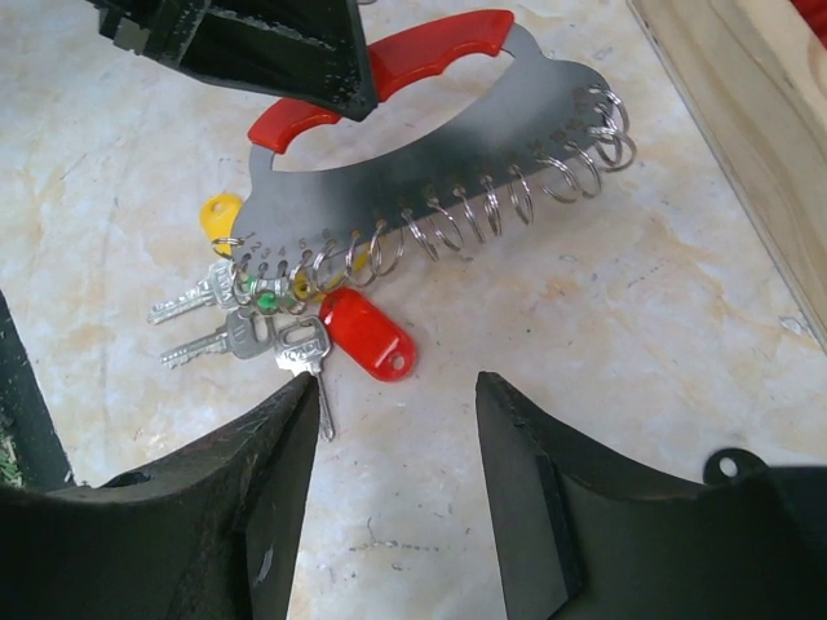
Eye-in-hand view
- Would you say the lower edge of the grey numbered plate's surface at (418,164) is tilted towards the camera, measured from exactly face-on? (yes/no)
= Yes
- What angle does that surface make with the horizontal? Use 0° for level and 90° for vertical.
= 7 degrees
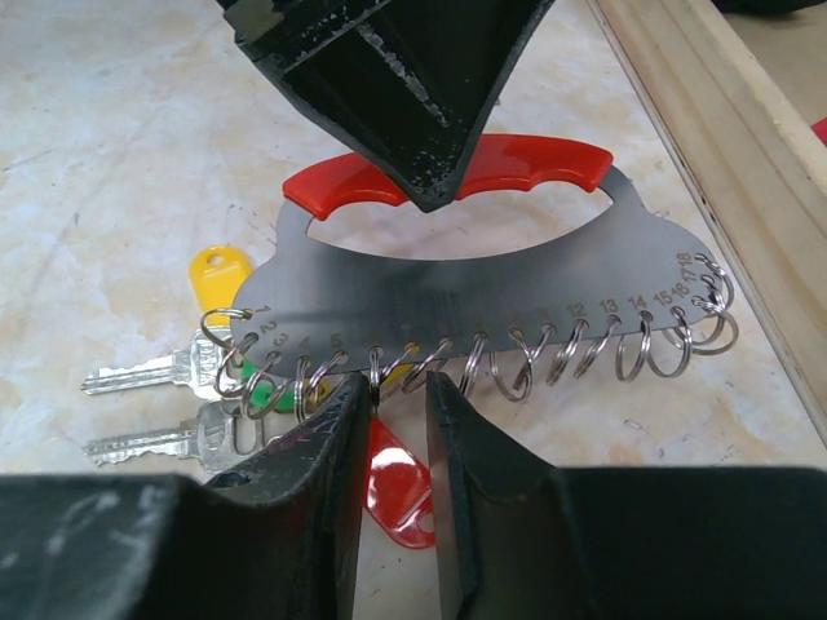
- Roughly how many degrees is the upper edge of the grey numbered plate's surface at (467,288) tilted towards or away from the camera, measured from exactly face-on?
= Away from the camera by 34 degrees
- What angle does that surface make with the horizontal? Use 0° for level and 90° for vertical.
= 7 degrees
